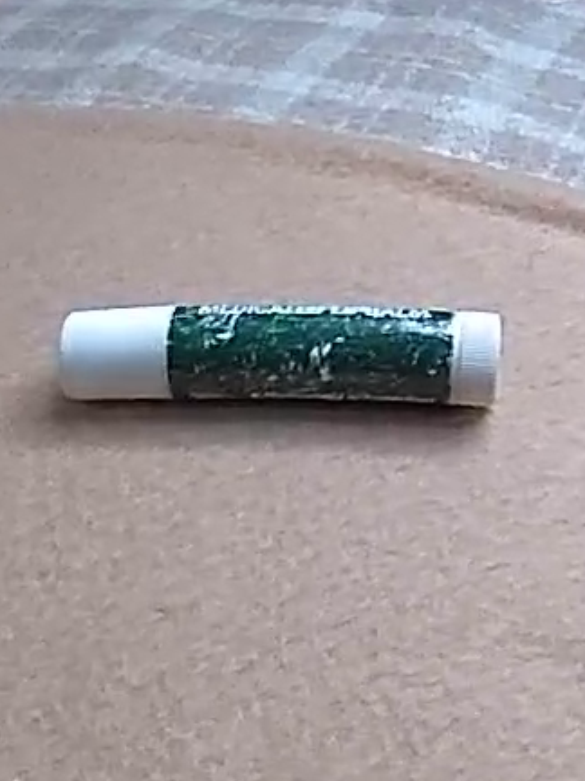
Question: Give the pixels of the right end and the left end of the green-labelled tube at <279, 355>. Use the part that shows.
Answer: <501, 365> and <56, 359>

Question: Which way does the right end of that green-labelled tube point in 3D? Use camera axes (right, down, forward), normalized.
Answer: x=0.99, y=0.03, z=-0.11

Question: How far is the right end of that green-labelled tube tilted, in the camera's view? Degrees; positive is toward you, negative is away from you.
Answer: 8

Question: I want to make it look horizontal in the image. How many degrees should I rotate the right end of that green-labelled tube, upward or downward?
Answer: turn it 1° upward

